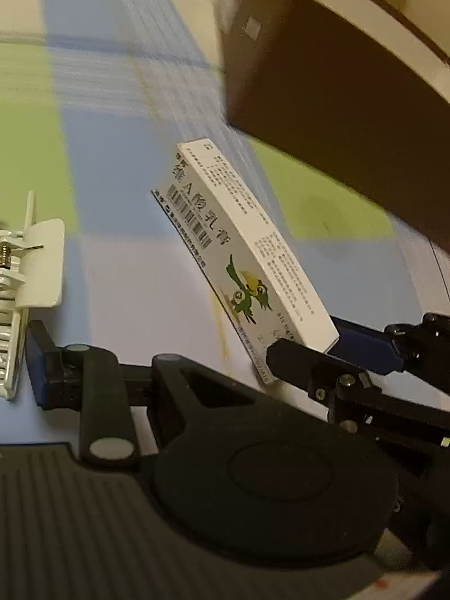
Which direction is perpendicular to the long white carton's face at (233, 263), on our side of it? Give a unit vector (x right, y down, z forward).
[-0.65, 0.33, -0.68]
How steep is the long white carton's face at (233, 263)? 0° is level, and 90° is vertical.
87°
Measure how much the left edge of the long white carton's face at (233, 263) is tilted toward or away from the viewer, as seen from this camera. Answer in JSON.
{"direction": "away", "degrees": 41}
